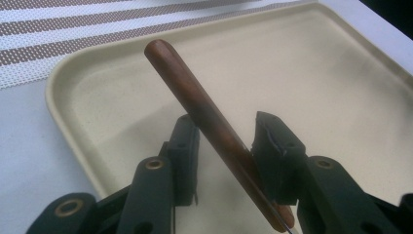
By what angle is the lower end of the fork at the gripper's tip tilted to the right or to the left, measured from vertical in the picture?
34 deg to the right

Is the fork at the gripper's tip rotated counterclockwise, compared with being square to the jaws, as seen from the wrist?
Yes

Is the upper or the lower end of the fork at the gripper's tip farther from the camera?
The lower end

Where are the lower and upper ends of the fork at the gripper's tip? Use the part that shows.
(285, 232) and (153, 40)

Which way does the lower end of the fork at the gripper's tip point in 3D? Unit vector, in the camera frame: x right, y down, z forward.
(0.56, 0.81, 0.18)

